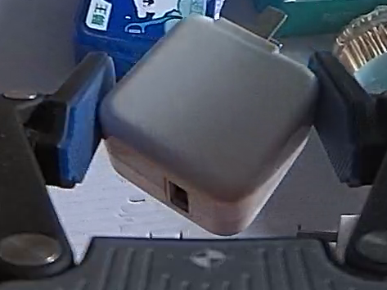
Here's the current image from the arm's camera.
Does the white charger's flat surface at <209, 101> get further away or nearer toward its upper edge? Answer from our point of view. Further away.
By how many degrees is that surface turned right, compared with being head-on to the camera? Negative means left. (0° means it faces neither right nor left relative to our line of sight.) -1
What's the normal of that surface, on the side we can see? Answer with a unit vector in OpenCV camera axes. (-0.04, -0.50, -0.86)
